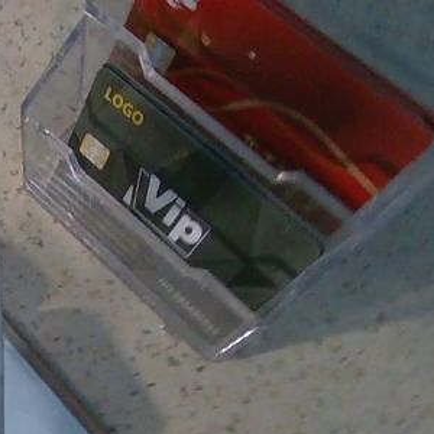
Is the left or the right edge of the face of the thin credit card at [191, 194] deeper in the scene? the left edge
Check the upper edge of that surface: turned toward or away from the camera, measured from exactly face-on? toward the camera
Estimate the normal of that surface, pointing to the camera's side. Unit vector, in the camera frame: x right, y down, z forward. [-0.47, 0.37, -0.80]
